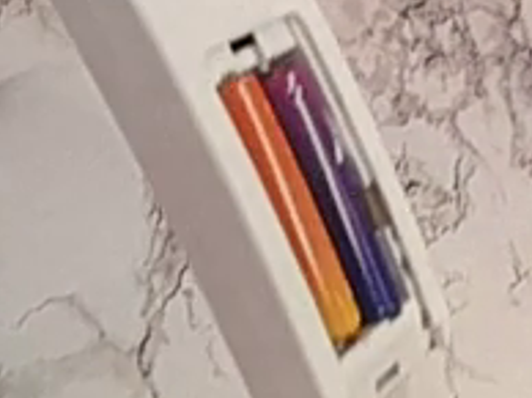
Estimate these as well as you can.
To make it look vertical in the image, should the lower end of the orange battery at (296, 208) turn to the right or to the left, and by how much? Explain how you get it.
Ends: lower (352, 341); upper (234, 79)
Result: turn it 24 degrees to the left
